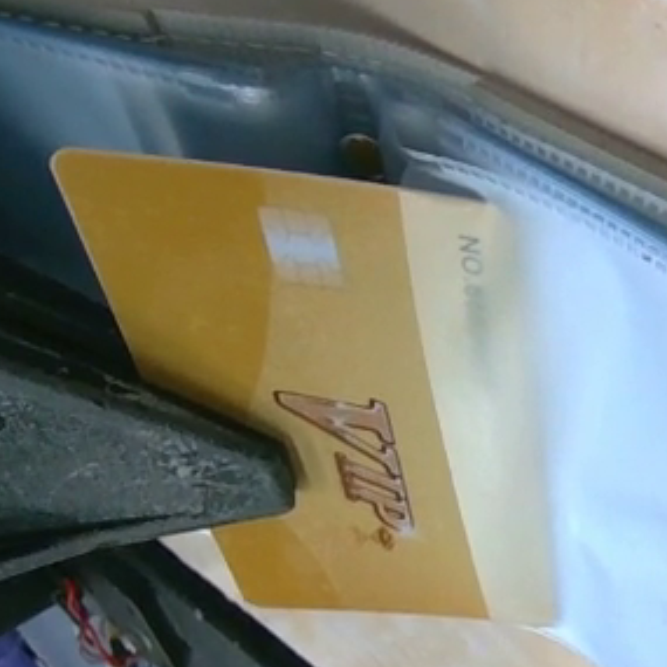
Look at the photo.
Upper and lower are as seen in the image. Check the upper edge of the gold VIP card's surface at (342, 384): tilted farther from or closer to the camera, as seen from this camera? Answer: closer
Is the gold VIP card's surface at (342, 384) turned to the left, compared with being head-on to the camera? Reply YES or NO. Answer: YES
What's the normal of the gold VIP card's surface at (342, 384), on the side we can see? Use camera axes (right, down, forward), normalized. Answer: [-0.36, 0.57, -0.74]
